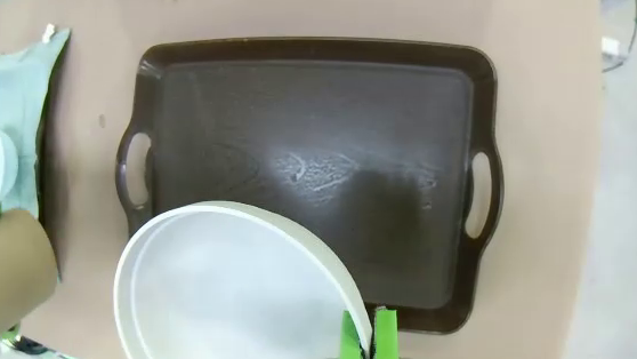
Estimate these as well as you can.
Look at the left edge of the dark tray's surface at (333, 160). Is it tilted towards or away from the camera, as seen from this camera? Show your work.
Normal (right, down, forward): x=-0.30, y=0.07, z=-0.95
Result: Away from the camera.
